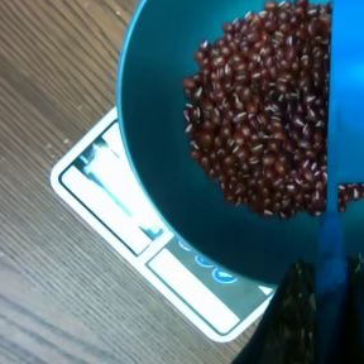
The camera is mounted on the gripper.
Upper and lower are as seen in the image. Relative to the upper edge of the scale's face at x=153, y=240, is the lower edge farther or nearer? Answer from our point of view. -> farther
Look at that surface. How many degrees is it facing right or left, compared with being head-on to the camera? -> 23 deg left
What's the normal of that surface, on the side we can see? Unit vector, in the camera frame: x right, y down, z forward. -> (-0.32, 0.19, -0.93)
